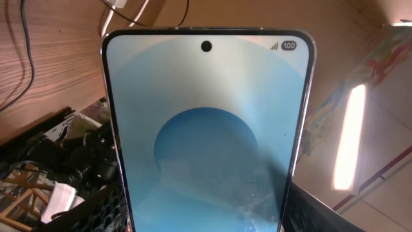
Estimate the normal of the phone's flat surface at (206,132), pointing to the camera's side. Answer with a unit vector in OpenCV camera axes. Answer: x=-0.01, y=0.36, z=-0.93
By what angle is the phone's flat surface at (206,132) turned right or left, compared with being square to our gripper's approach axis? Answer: 0 degrees
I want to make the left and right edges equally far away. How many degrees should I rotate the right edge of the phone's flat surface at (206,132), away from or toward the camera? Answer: 0 degrees
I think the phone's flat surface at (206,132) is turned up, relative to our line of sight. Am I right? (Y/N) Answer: N
